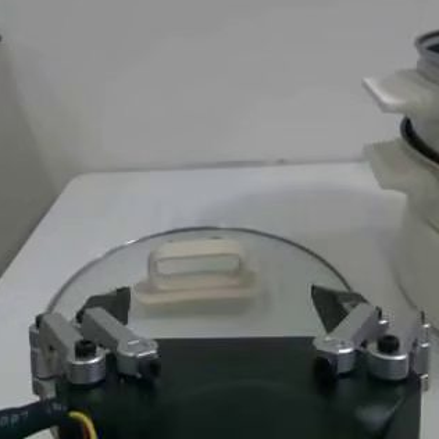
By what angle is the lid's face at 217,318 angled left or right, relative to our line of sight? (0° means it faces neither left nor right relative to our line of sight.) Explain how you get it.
Normal (right, down, forward): x=-0.03, y=-0.87, z=-0.49
Result: Left by 2°
